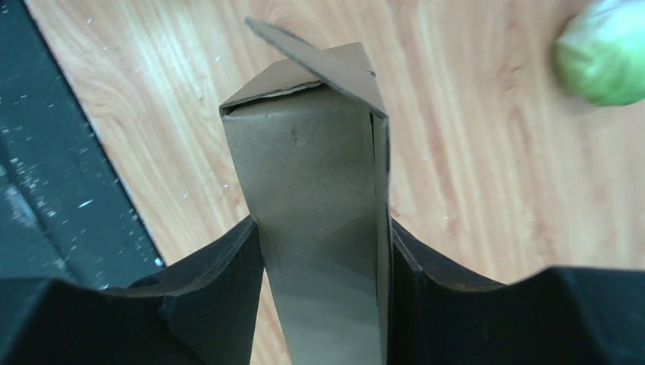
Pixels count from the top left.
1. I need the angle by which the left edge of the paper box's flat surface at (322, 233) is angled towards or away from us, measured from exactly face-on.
8 deg away
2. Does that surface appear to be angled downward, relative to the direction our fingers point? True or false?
False
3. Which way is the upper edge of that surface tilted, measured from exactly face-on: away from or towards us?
Towards
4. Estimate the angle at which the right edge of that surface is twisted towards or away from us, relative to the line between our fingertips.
7 deg towards
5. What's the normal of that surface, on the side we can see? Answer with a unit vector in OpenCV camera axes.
[-0.12, 0.45, -0.88]
